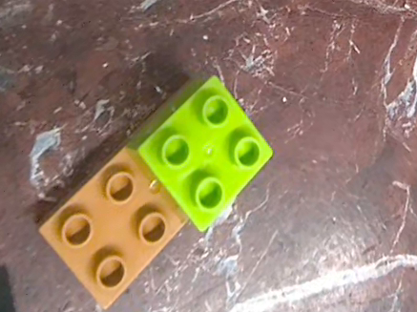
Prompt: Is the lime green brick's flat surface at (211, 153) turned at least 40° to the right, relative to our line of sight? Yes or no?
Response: No

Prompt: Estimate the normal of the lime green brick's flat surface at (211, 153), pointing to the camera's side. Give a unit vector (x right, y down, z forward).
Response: [0.28, 0.05, -0.96]

